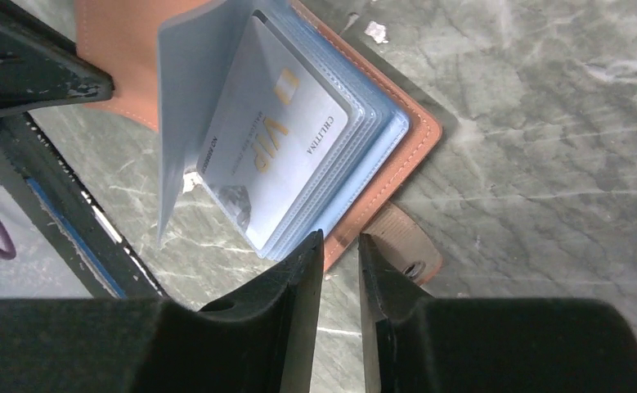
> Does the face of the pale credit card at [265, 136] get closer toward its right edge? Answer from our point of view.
Yes.
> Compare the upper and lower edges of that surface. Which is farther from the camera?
Lower.
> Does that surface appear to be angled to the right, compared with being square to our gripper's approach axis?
No.
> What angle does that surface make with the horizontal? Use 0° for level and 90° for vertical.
10 degrees.
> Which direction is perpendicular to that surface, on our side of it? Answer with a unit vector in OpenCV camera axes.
[-0.60, 0.25, -0.75]
